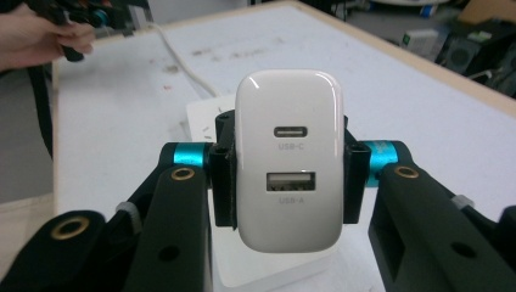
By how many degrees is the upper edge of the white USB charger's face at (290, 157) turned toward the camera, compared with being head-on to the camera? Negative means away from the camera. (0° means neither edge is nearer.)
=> 3
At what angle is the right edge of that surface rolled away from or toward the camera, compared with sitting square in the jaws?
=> 3° toward
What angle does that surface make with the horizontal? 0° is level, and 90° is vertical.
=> 45°
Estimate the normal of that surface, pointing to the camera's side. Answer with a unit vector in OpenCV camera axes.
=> x=-0.05, y=0.01, z=-1.00
